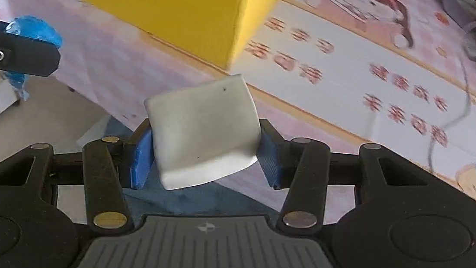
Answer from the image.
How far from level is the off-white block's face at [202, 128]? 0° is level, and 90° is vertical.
14°.
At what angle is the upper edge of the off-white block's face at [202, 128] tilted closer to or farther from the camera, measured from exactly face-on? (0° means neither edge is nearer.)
Farther from the camera by 20°.
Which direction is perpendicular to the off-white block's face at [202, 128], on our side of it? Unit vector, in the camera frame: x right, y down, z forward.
x=0.09, y=-0.32, z=-0.94
